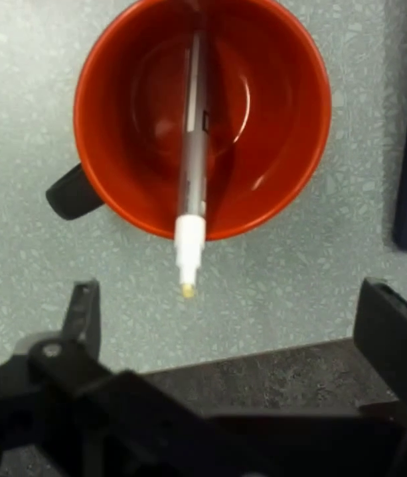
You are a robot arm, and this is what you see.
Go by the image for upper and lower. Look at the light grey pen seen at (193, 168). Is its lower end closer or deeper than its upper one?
Closer.
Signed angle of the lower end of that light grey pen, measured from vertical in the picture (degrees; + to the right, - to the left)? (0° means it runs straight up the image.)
-3
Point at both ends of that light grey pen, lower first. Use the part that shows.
(187, 297) and (200, 28)
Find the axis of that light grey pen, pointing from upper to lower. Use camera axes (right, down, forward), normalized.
(-0.03, 0.90, -0.43)
